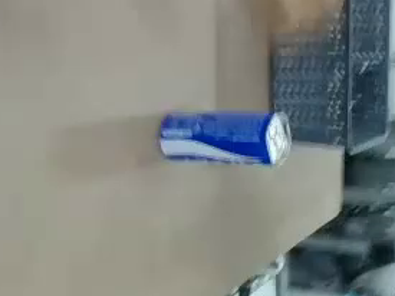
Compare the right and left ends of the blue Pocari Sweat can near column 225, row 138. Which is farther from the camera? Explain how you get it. Ends: left column 160, row 137; right column 291, row 140
Axis, right to left (right, down, forward): (-0.83, -0.03, 0.55)
Result: left
